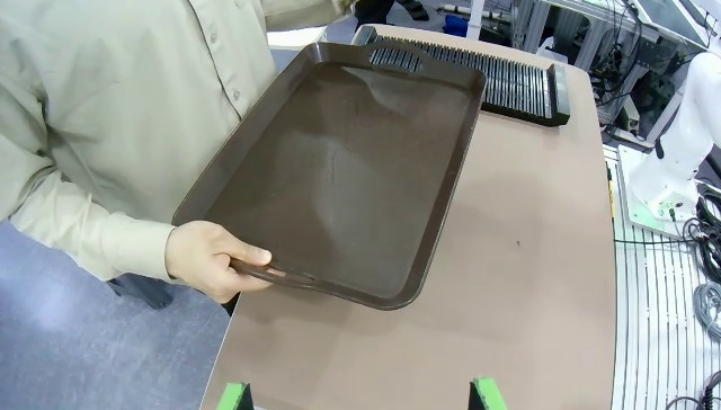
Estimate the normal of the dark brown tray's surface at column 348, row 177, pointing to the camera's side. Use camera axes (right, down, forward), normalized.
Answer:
[-0.09, -0.57, -0.82]
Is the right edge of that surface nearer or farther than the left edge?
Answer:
Nearer.
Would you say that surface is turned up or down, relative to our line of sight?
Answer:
Up.
